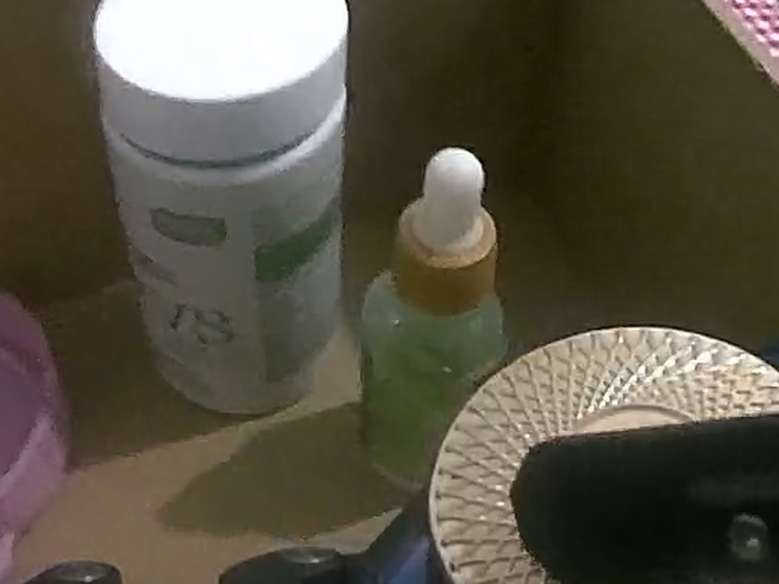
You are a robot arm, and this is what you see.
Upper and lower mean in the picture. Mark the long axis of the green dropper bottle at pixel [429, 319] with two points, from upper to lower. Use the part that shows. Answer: [471, 150] and [391, 488]
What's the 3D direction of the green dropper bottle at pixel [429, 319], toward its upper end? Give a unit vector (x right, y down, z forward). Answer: [0.15, -0.75, -0.64]
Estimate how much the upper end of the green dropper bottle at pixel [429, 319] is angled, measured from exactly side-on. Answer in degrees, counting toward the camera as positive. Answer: 42
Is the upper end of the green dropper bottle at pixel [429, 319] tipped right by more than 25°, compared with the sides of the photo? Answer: no
